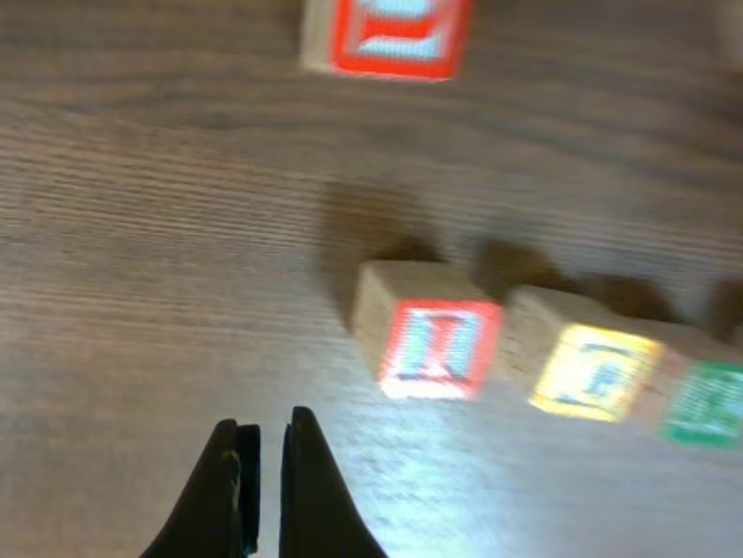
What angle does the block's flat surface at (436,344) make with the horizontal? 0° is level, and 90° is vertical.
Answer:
3 deg.
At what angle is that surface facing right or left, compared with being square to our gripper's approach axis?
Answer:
Right by 3 deg.
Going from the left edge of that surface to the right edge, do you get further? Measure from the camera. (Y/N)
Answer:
Y
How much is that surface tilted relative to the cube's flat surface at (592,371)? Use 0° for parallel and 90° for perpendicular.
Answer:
4 deg.
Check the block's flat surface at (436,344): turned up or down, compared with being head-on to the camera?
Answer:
Down.
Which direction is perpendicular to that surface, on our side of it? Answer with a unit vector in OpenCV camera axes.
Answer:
[0.25, 0.42, -0.87]
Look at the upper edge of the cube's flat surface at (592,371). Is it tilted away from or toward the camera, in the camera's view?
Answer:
Toward the camera.
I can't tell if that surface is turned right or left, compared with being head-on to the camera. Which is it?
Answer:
Right.
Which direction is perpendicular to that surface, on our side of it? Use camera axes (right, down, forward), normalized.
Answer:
[0.28, 0.37, -0.88]
